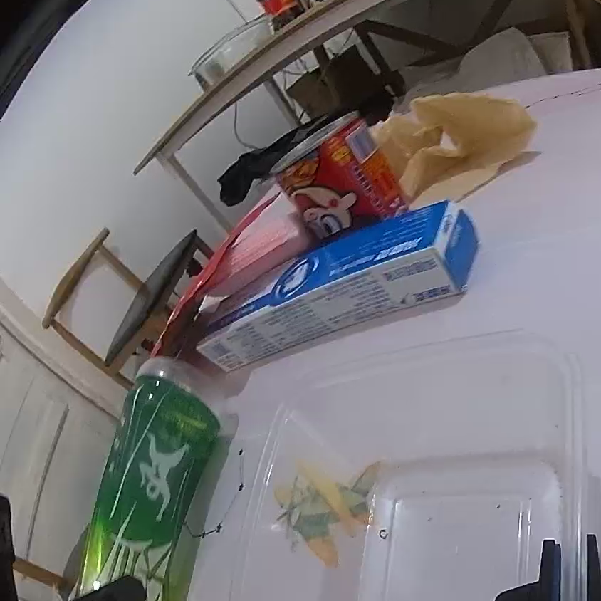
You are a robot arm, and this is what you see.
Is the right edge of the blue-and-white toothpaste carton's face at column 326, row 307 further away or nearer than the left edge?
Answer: Nearer.
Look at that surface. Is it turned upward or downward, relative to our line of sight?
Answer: Down.
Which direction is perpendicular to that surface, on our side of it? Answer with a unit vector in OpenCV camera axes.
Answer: (-0.39, 0.65, -0.65)
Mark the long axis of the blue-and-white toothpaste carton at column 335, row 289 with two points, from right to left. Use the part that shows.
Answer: column 477, row 239 and column 201, row 357
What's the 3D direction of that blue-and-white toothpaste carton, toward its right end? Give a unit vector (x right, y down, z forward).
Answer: (0.70, -0.29, -0.66)
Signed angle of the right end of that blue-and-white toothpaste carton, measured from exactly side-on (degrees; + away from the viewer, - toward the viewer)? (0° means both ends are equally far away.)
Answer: -41
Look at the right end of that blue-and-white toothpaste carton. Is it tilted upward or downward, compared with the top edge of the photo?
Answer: Up.
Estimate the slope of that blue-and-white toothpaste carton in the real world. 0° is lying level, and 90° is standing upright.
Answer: 1 degree.
